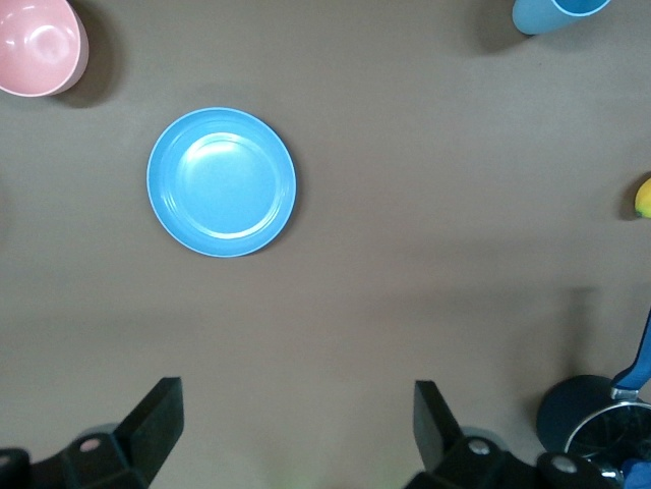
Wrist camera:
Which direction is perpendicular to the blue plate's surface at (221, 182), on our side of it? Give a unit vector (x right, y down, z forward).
[0.01, 0.21, -0.98]
